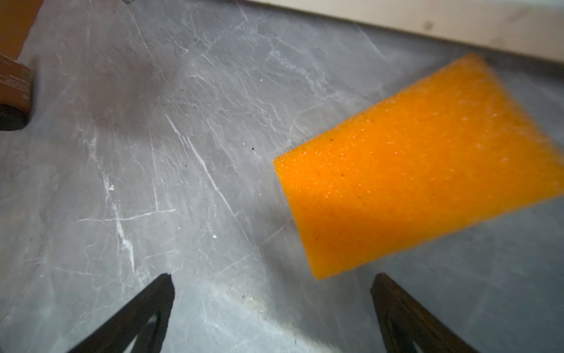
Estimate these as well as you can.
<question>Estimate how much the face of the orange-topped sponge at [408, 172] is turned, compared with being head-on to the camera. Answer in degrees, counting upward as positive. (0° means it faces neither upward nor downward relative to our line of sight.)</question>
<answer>12</answer>
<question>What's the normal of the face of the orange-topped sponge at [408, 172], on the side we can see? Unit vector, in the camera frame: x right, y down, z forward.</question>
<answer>(-0.32, -0.19, -0.93)</answer>
